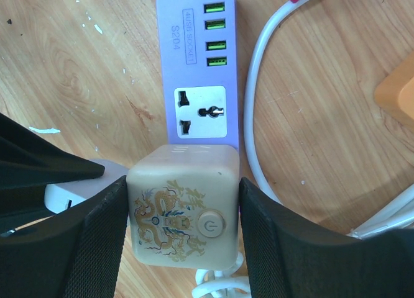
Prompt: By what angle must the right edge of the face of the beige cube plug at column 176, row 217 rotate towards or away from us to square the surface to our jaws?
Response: turn it 11° away from us

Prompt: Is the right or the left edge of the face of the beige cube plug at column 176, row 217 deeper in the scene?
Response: the left edge

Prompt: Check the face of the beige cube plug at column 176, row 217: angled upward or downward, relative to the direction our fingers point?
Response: upward

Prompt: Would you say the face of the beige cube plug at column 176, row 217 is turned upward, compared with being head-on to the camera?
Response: no

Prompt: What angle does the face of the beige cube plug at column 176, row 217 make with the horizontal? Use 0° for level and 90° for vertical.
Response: 3°

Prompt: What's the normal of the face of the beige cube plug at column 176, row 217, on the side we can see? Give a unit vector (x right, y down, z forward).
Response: [-0.16, 0.23, -0.96]

